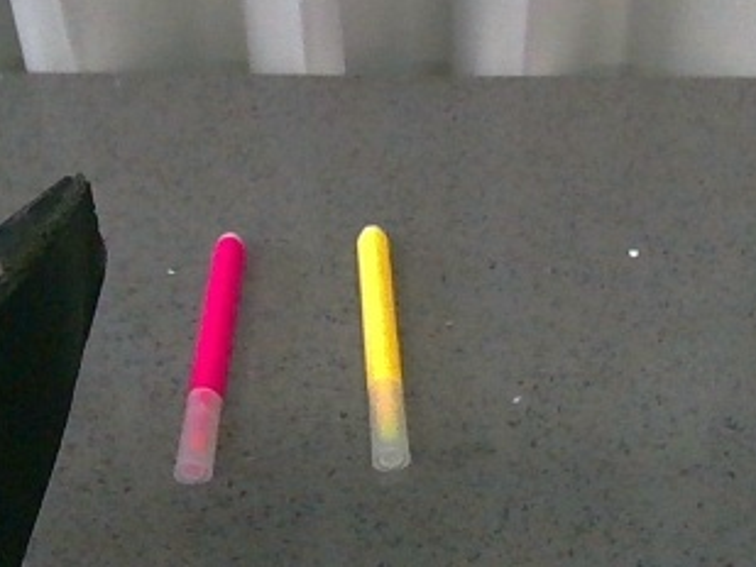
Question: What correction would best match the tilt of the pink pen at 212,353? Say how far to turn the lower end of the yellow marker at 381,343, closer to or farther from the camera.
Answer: turn it closer to the camera by 1 deg

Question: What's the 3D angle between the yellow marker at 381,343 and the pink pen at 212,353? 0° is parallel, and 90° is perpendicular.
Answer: 3 deg

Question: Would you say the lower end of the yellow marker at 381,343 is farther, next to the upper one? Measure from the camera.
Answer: no

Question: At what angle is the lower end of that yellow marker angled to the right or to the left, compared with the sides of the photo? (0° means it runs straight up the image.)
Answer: right by 5 deg

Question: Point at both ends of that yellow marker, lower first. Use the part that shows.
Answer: 392,469 and 370,226

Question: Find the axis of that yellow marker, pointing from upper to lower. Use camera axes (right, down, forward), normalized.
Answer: (0.07, 0.75, -0.66)

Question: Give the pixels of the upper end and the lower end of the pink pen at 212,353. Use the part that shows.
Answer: 231,233 and 192,483

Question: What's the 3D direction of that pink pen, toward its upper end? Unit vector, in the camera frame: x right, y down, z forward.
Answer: (-0.02, -0.74, 0.67)

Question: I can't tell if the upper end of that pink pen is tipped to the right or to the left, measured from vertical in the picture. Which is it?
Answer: right

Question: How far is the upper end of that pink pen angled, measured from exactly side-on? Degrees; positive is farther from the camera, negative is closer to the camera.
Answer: 39

